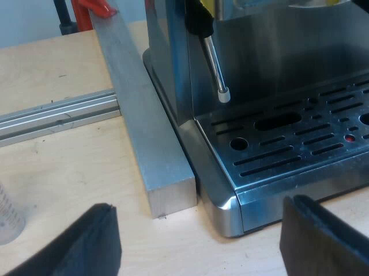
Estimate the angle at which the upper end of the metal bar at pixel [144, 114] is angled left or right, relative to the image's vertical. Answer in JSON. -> {"direction": "left", "degrees": 21}
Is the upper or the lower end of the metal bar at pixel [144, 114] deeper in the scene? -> Upper.
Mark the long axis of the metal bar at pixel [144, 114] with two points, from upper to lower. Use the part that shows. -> [103, 8] and [181, 210]
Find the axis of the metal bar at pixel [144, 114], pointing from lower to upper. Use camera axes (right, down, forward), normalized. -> x=-0.31, y=-0.65, z=0.69
